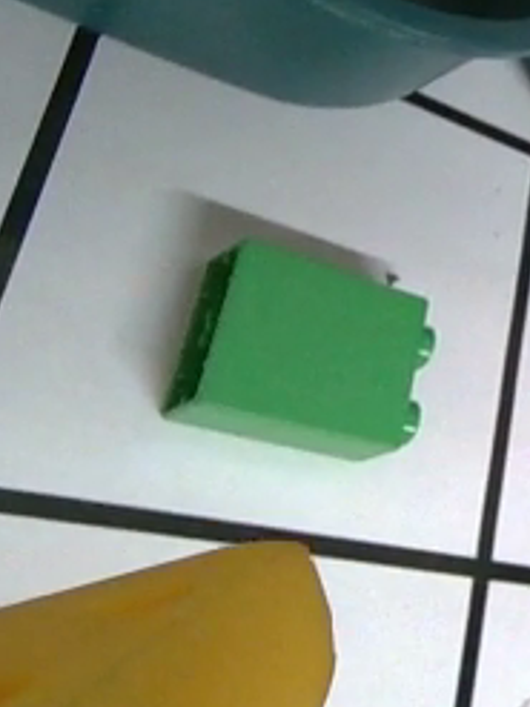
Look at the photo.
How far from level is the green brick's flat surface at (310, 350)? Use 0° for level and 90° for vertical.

1 degree

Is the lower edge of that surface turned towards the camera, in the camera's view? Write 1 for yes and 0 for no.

1

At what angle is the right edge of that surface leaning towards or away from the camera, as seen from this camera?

away by 24 degrees

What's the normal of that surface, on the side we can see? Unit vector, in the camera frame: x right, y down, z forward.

(0.38, -0.18, -0.91)

